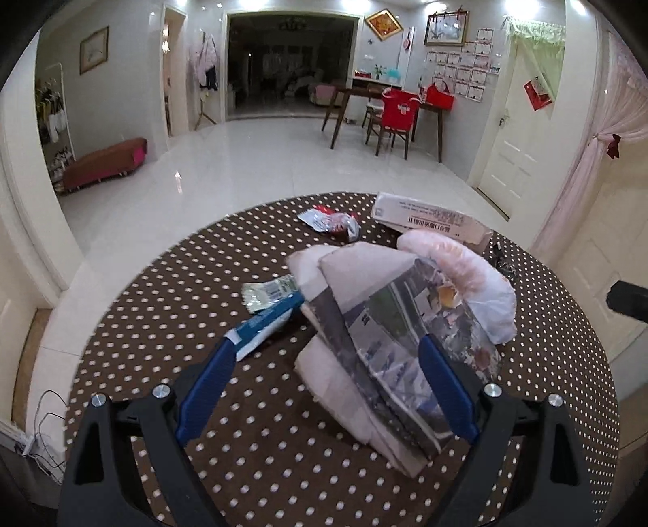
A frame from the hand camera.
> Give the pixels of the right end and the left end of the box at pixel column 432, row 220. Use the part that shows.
column 491, row 237 and column 372, row 207
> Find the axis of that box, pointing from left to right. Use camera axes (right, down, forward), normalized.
x=0.84, y=0.26, z=-0.48
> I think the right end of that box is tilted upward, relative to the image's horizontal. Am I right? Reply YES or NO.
NO
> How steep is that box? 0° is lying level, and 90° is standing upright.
12 degrees
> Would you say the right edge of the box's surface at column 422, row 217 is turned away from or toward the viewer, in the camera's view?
Toward
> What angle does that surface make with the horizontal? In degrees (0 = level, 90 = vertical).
59 degrees
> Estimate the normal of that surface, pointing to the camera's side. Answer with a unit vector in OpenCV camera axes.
x=-0.52, y=0.05, z=-0.86
